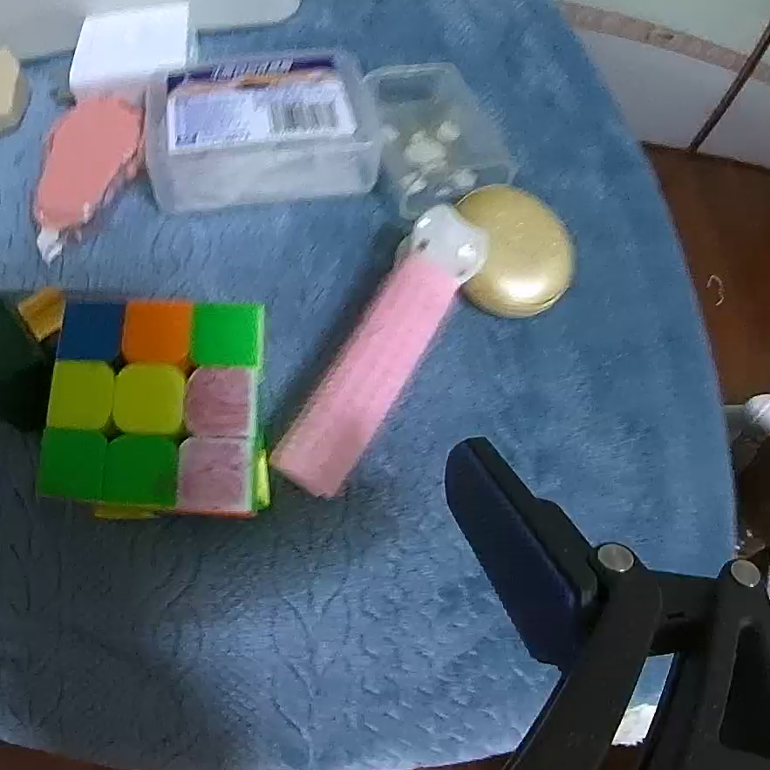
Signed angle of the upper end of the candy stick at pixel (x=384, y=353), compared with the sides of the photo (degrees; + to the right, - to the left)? 31
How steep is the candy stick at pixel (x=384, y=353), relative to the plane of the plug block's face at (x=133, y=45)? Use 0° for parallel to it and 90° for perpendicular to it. 2°
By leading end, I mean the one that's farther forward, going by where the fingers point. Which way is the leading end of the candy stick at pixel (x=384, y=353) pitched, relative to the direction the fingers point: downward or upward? Up
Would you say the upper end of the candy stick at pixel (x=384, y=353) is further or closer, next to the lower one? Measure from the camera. Further
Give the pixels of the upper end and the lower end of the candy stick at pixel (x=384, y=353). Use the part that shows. (x=463, y=214) and (x=297, y=486)
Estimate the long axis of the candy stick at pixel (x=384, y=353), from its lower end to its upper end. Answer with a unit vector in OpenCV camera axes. [0.50, -0.82, 0.27]
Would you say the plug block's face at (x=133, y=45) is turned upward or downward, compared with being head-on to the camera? Up
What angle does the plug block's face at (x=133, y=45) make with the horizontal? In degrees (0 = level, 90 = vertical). 1°
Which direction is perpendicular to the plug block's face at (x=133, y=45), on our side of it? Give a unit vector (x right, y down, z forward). [0.17, -0.25, -0.95]
